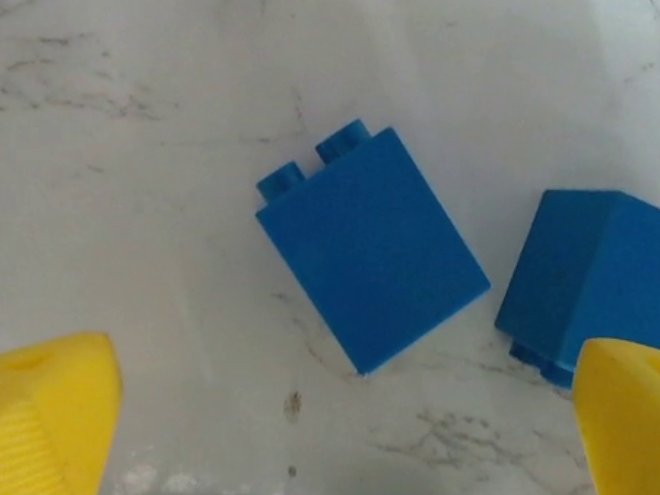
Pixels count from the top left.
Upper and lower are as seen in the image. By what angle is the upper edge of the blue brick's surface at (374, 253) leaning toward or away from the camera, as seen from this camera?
7 degrees toward
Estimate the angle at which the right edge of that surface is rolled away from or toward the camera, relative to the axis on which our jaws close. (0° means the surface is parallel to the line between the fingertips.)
6 degrees away
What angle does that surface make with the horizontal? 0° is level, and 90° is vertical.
3 degrees
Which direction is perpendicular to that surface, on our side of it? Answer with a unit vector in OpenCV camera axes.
(0.06, 0.12, -0.99)
